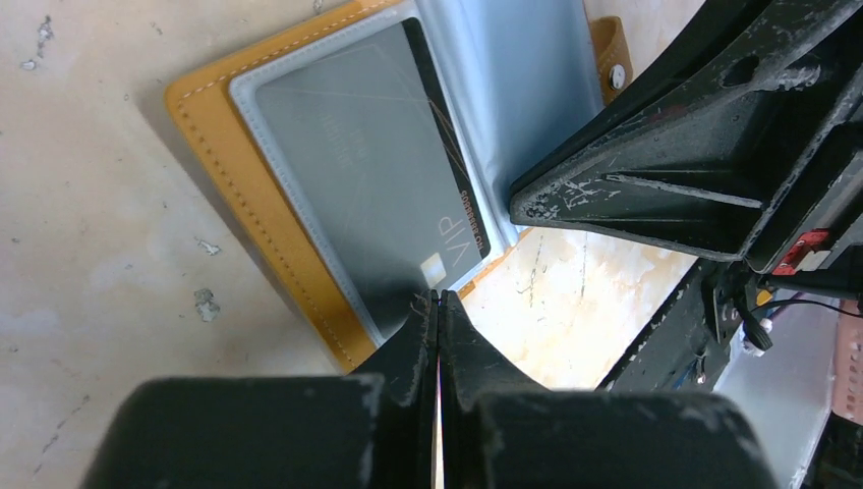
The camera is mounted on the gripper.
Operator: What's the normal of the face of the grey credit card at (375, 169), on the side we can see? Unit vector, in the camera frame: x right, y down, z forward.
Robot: [0.59, 0.19, -0.79]
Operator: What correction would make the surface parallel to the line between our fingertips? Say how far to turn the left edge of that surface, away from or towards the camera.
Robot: turn it 37 degrees away from the camera
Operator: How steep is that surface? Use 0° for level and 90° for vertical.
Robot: 3 degrees
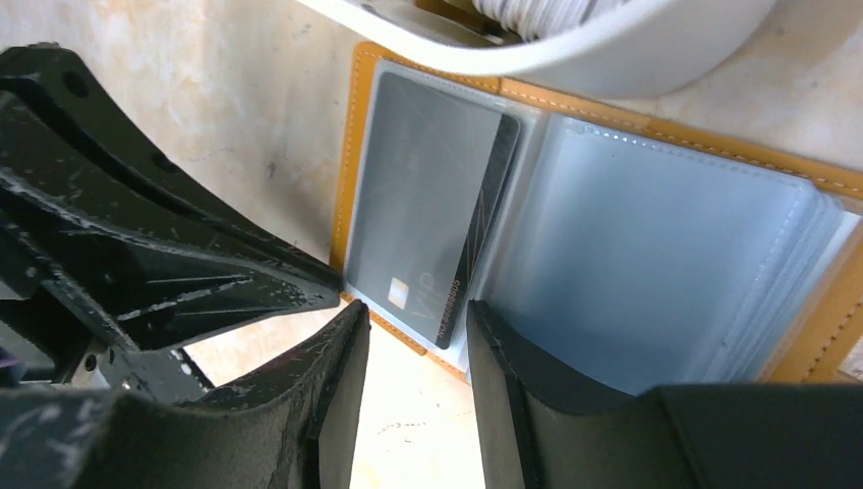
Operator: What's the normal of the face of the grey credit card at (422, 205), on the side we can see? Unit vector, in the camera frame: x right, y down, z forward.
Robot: [-0.58, 0.18, -0.79]
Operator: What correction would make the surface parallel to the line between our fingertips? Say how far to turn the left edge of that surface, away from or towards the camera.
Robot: turn it 36 degrees towards the camera
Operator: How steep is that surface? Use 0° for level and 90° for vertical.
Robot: 1 degree
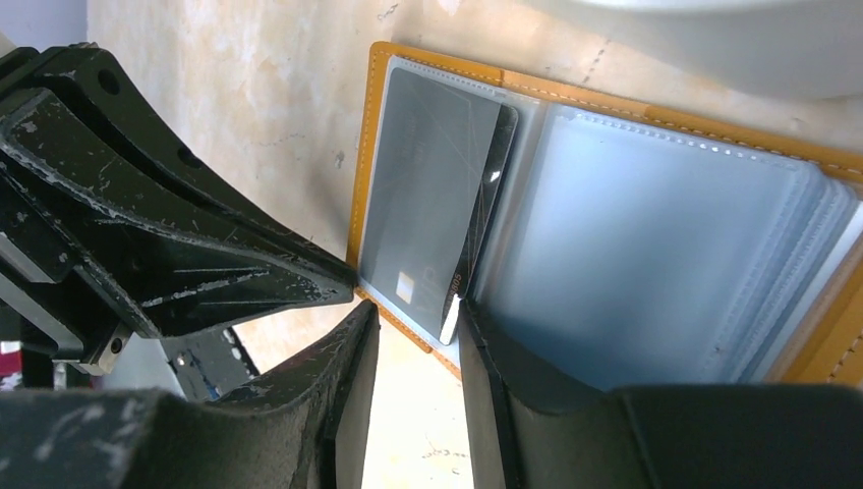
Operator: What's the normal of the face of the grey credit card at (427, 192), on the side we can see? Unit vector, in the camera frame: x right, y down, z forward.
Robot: [-0.71, 0.10, -0.70]
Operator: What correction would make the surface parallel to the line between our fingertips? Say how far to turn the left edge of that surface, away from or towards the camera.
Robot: turn it 46 degrees towards the camera
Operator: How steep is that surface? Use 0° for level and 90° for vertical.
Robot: 2 degrees
